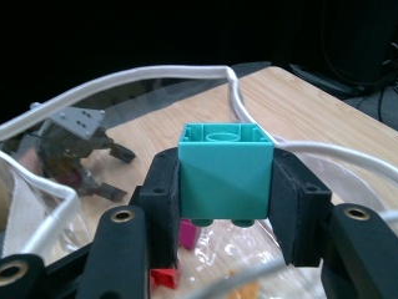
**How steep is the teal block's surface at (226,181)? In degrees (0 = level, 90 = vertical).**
59°

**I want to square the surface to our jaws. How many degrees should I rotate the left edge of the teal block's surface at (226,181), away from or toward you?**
Turn it 2° toward me

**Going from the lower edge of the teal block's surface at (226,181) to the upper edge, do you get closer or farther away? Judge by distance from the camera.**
Closer

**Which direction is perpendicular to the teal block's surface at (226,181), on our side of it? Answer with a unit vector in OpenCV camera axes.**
(-0.02, 0.22, -0.98)

